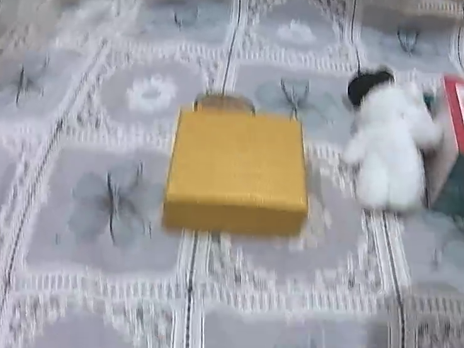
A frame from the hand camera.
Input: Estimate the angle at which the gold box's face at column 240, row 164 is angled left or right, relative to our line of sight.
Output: 8 degrees right
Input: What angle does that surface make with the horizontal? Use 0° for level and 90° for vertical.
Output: 6 degrees
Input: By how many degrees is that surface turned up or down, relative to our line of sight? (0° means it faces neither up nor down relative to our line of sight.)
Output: 43 degrees up
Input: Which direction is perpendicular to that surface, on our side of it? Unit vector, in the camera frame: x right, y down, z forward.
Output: [0.09, -0.67, -0.74]
